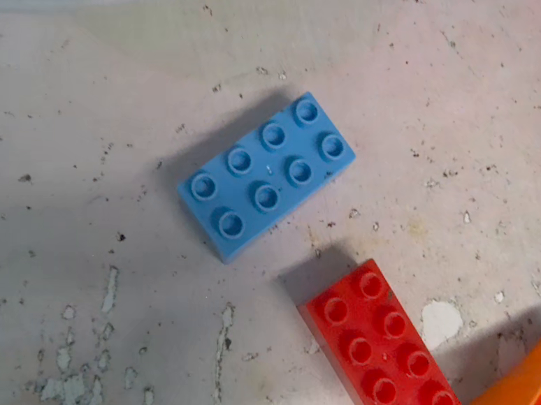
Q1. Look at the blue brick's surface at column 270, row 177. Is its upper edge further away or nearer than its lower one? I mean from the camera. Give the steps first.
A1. Normal (right, down, forward): x=0.09, y=-0.26, z=-0.96
Result: further away

